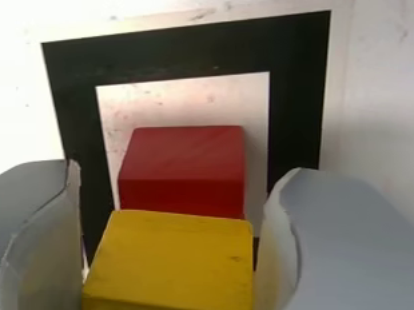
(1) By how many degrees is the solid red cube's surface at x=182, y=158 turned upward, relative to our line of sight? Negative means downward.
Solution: 62
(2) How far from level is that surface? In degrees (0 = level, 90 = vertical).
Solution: 90°.
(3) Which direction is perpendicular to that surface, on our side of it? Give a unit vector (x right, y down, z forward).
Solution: (-0.01, -0.88, -0.47)
